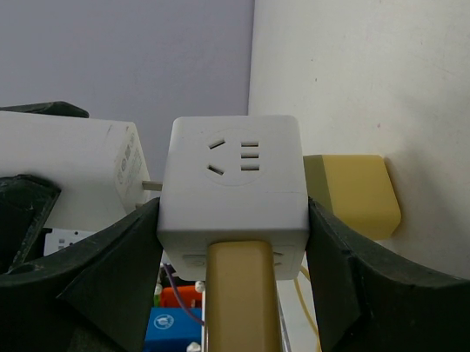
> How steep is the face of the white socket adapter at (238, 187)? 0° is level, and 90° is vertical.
86°
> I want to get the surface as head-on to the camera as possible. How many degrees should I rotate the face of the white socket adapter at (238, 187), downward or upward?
turn it down by 32°
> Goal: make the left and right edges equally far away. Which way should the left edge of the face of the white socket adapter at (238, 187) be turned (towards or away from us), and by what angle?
0°
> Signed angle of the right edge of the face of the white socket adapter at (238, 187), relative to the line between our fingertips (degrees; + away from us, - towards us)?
2
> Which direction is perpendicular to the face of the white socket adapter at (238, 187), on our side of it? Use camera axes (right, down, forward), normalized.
(-0.01, -0.55, -0.83)
